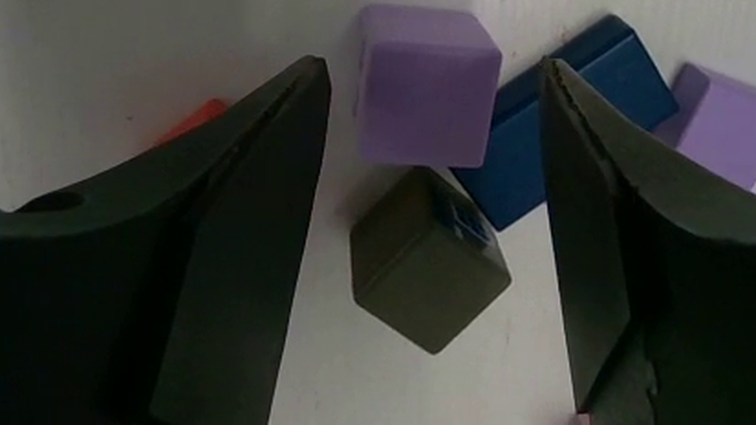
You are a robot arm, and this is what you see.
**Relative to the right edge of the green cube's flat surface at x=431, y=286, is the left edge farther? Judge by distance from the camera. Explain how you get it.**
Normal (right, down, forward): [0.11, 0.51, -0.85]
Result: No

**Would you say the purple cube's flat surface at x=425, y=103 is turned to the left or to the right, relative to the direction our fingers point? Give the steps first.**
Normal (right, down, forward): [0.07, 0.52, -0.85]
Fingers: [0.06, -0.92, 0.38]
Result: Right

